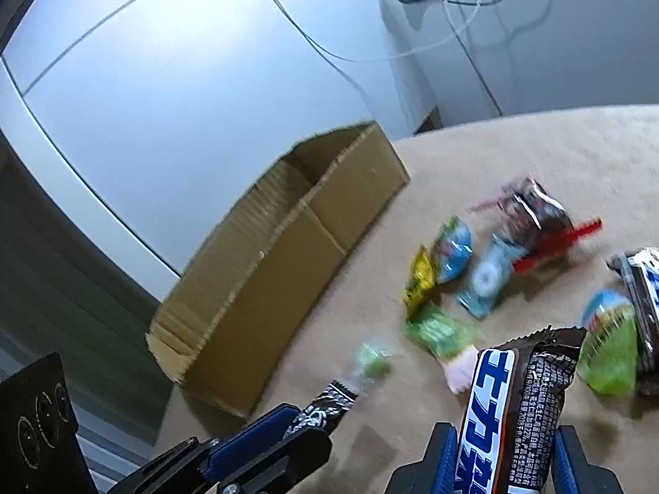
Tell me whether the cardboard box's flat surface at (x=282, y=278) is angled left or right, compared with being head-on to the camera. right
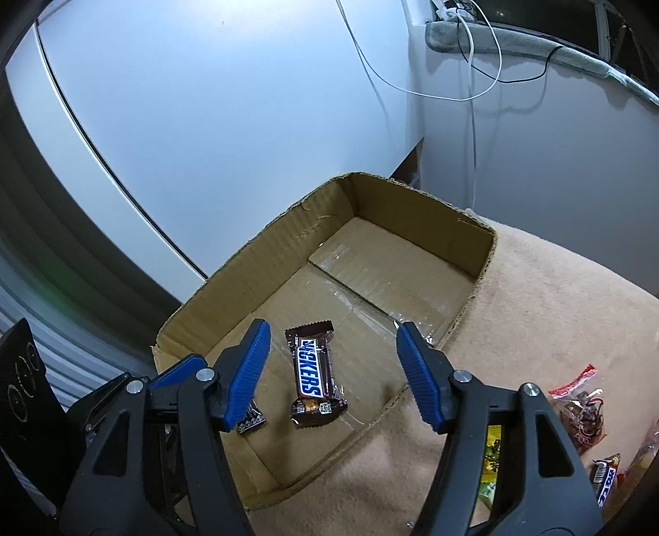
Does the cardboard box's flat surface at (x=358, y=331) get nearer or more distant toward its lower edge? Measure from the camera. nearer
